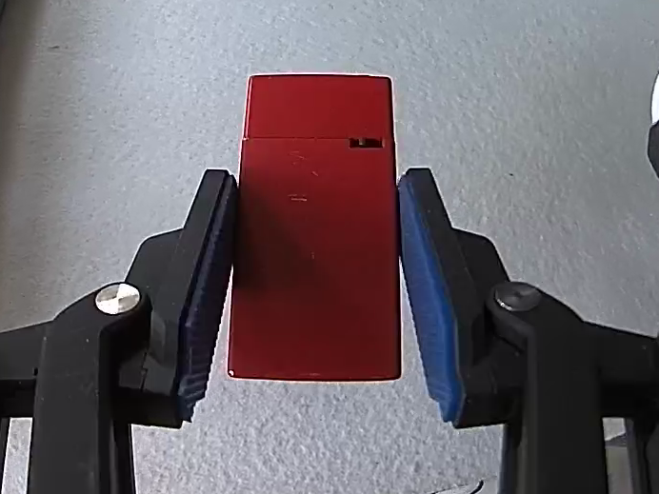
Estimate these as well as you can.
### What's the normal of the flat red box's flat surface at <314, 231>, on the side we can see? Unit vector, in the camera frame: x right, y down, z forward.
[0.02, -0.20, -0.98]

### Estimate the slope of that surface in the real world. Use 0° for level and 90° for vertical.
11°

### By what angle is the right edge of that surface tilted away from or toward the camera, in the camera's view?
0°

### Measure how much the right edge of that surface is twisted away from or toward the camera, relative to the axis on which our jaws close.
1° toward the camera

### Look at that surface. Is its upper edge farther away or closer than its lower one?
Farther away

